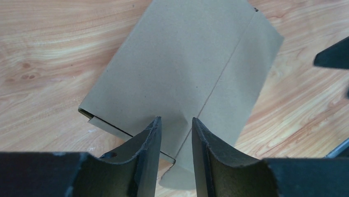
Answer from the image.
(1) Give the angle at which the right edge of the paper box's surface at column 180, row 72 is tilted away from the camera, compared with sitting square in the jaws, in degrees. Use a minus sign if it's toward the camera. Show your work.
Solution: Normal (right, down, forward): x=0.28, y=-0.05, z=-0.96
Line between the fingertips: x=1.00, y=0.01, z=-0.01
Result: 17
